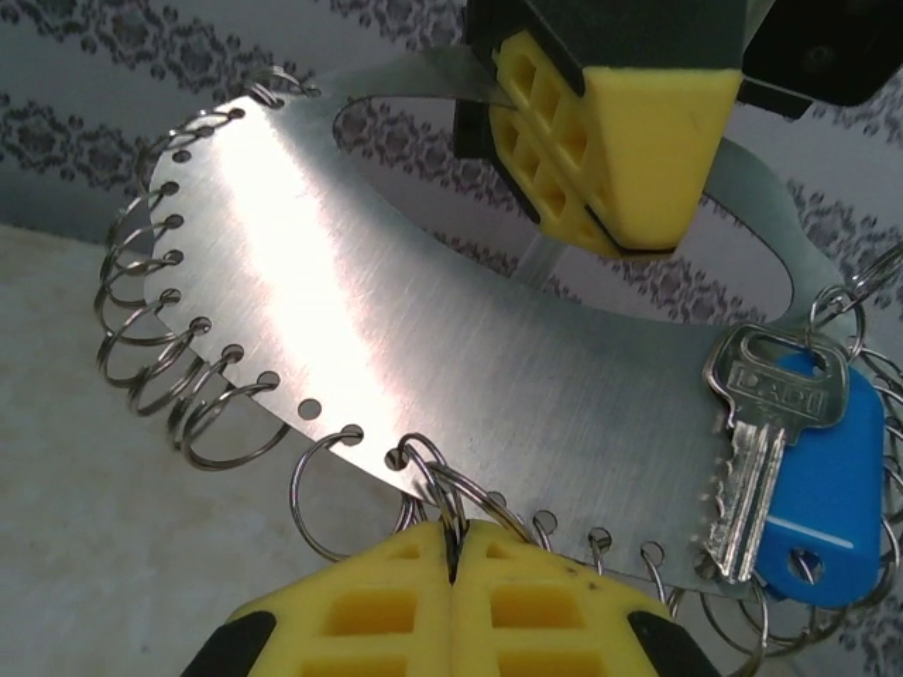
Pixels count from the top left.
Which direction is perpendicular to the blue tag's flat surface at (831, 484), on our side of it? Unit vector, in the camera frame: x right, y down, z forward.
x=-0.12, y=-0.58, z=-0.81

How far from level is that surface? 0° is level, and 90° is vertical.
43 deg

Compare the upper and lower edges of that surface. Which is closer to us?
lower

